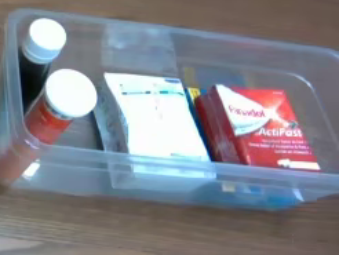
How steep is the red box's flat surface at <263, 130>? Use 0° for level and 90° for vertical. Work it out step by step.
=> Normal (right, down, forward): (0.54, -0.47, -0.70)
Up: (0.57, -0.46, -0.68)
Result: 2 degrees.
